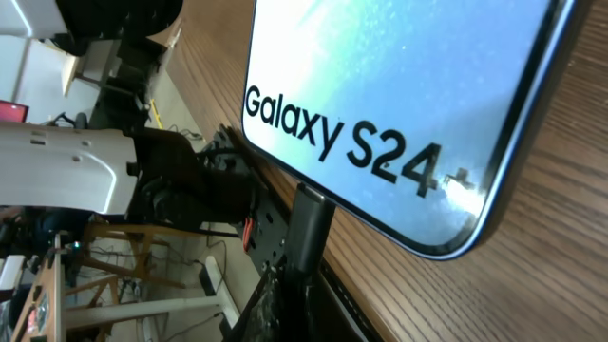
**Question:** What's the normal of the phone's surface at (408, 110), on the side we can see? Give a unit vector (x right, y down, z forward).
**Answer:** [-0.76, 0.02, -0.65]

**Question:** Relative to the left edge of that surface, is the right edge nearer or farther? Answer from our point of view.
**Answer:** nearer

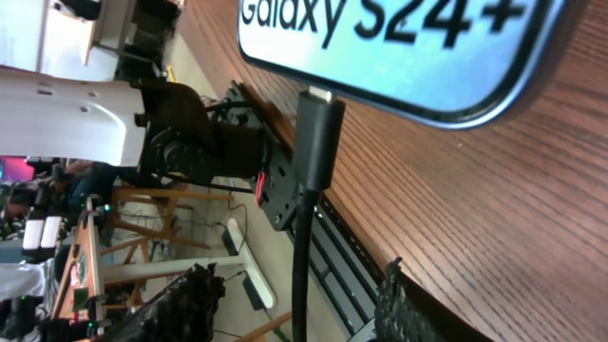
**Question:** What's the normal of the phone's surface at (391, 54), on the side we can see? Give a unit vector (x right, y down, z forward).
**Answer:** [-0.80, 0.12, -0.58]

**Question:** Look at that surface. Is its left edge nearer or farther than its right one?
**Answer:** farther

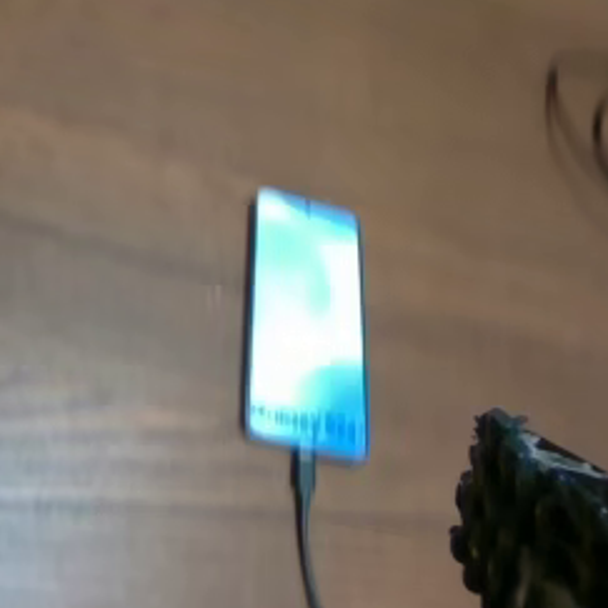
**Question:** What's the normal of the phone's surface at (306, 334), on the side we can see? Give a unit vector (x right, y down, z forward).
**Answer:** [0.50, -0.37, -0.78]

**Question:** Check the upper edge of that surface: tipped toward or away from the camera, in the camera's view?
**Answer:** away

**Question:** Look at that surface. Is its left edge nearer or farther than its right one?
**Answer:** nearer

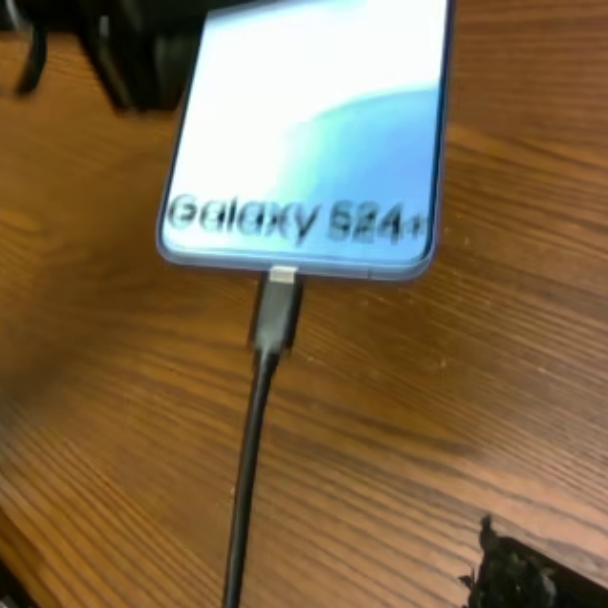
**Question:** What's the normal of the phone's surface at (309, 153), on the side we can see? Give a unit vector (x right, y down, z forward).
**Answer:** [-0.03, -0.39, -0.92]

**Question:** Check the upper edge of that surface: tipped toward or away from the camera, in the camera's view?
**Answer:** away

